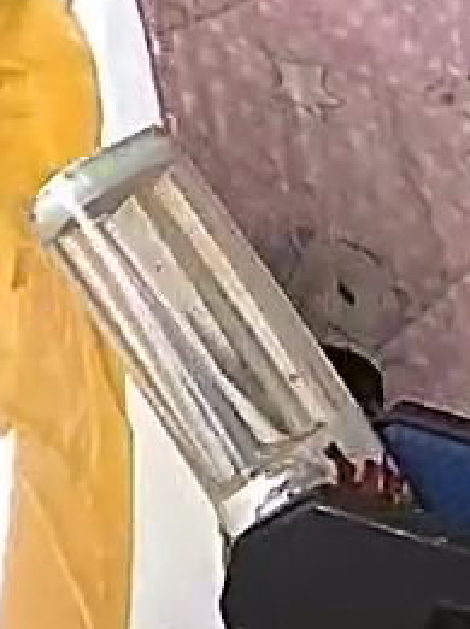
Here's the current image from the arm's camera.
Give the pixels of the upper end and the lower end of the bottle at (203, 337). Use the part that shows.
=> (82, 154) and (316, 524)
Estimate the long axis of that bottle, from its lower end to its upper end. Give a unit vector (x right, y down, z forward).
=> (-0.56, -0.81, 0.17)
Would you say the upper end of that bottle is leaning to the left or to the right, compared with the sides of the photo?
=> To the left
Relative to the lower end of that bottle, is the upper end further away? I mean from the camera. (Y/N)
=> Y
